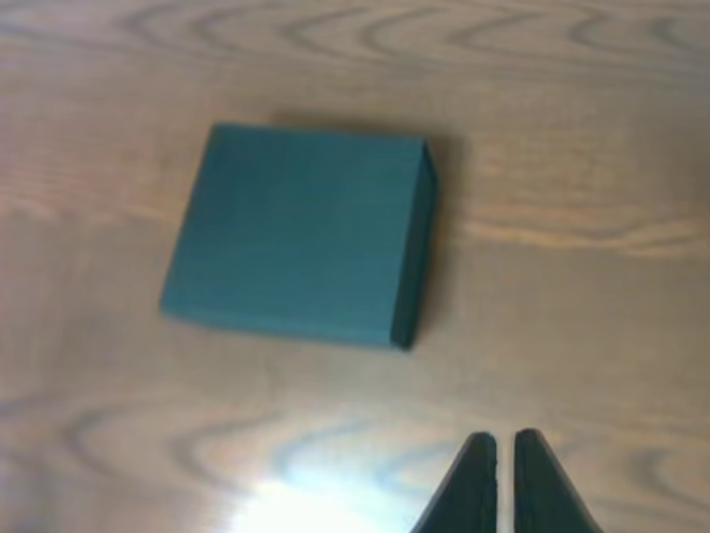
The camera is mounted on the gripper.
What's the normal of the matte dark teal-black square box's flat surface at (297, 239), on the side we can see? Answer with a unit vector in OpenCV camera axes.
x=-0.30, y=-0.28, z=-0.91

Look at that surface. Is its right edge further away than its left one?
no

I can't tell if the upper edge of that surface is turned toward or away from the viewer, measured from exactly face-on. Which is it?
away from the viewer

